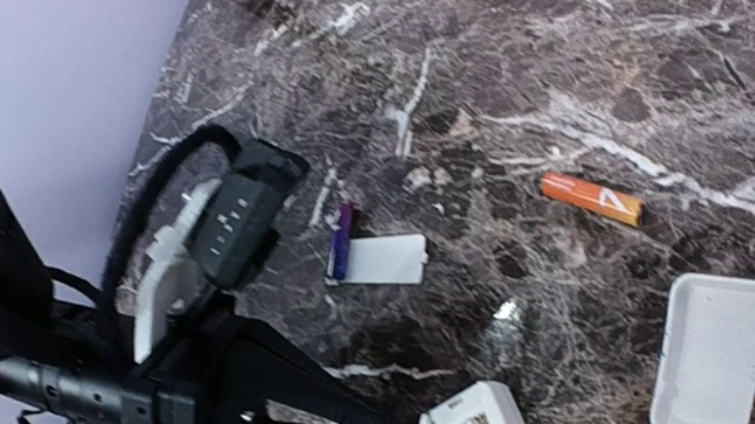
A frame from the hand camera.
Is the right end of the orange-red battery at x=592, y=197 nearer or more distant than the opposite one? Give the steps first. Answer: Ends: right x=641, y=214; left x=542, y=181
Axis, left to right (right, down, forward): x=0.65, y=0.25, z=-0.72
Result: nearer
